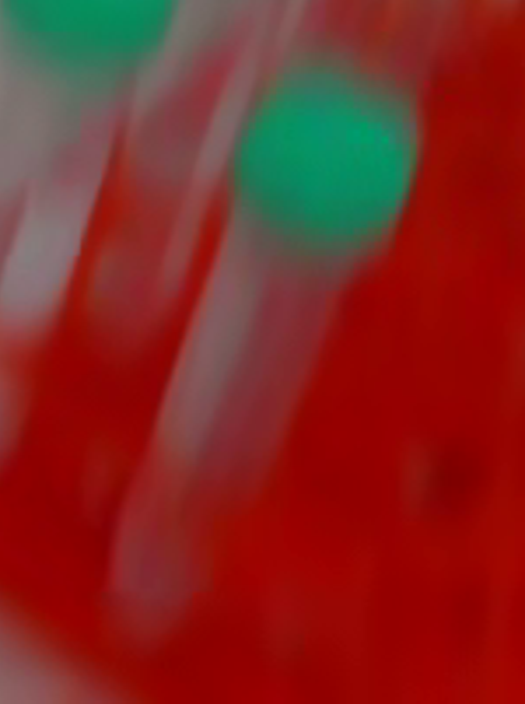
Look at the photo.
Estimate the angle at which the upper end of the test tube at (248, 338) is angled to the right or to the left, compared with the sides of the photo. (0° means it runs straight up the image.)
Right by 24 deg.

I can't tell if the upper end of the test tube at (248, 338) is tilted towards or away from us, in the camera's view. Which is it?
Towards.

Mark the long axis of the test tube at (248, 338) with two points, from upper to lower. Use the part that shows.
(362, 81) and (125, 615)

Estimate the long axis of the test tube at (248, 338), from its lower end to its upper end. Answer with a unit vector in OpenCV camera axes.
x=0.25, y=-0.56, z=-0.79

